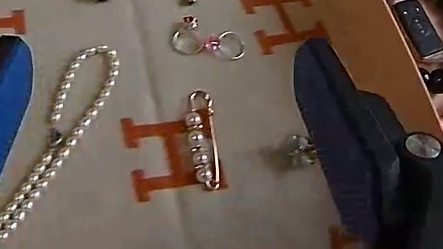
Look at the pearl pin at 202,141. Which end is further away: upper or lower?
Upper
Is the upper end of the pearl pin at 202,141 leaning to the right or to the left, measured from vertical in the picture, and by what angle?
Left by 8°
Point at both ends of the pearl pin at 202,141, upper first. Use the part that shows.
195,90 and 209,191
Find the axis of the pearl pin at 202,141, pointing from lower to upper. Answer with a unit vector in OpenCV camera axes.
x=-0.15, y=-0.93, z=0.34
